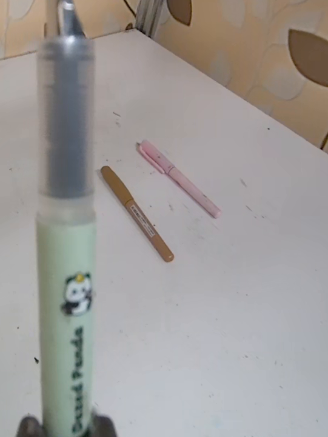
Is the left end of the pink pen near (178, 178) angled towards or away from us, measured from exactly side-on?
Away from us.
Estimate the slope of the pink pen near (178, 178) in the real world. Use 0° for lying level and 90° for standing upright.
0 degrees.
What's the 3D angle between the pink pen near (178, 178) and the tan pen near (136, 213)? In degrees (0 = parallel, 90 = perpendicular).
9 degrees.
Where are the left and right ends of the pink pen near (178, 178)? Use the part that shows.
(139, 142) and (220, 215)
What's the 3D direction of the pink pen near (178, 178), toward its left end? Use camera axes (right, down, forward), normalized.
x=-0.67, y=-0.64, z=0.37
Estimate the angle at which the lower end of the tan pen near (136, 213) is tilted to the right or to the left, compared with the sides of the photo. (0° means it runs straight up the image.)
To the right by 36 degrees.
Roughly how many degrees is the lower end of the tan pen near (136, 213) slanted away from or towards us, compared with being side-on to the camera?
Towards us by 31 degrees.
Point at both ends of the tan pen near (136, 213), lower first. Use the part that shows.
(171, 261) and (103, 166)
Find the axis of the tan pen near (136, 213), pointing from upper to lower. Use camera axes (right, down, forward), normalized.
x=0.55, y=0.69, z=-0.47
